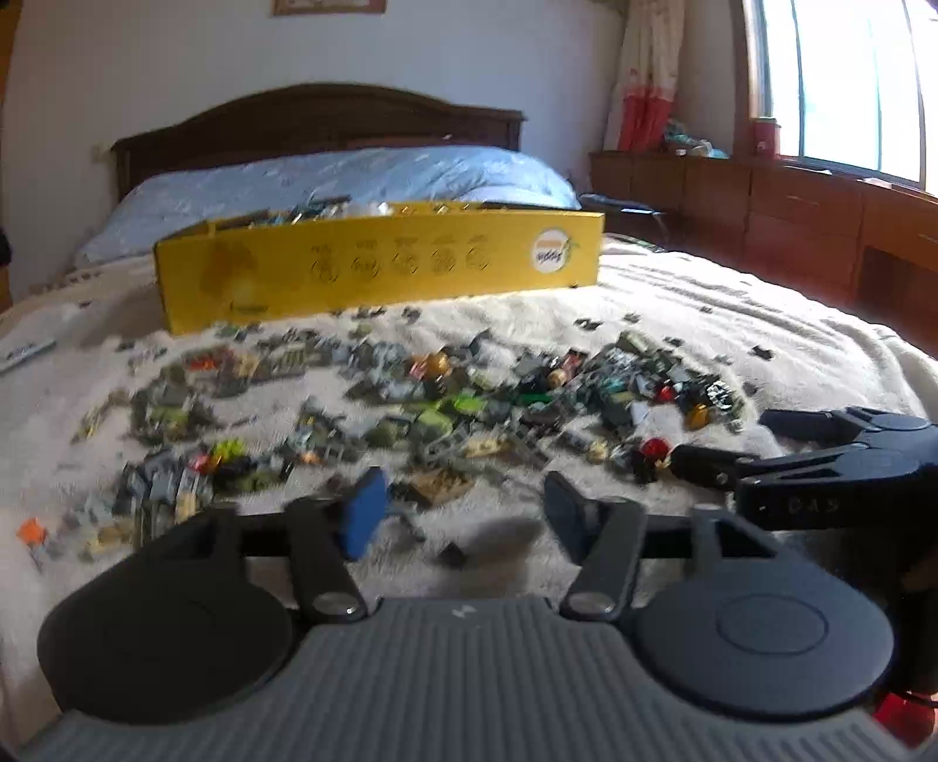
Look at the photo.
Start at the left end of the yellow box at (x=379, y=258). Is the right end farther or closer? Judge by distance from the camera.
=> Farther
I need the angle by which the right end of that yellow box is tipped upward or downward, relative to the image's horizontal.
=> Upward by 6°
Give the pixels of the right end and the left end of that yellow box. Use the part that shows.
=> (x=603, y=245) and (x=159, y=294)
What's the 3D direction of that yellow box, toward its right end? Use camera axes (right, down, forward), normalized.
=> x=0.90, y=-0.18, z=0.38
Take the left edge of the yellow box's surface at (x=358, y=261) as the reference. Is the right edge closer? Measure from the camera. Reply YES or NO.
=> NO
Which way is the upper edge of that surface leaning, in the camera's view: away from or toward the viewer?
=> Toward the viewer
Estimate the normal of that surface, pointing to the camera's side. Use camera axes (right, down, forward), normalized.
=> x=0.42, y=0.43, z=-0.80
